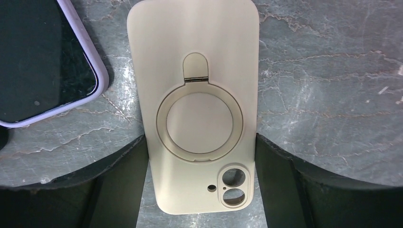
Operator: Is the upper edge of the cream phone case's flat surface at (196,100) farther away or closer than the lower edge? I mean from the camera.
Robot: Closer.
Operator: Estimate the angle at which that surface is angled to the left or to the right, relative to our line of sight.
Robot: Left by 2 degrees.
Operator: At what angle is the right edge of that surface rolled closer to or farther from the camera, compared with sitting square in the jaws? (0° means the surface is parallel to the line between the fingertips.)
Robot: 0 degrees.
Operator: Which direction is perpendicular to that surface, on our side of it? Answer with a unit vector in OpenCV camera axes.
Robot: [0.00, 0.35, -0.94]
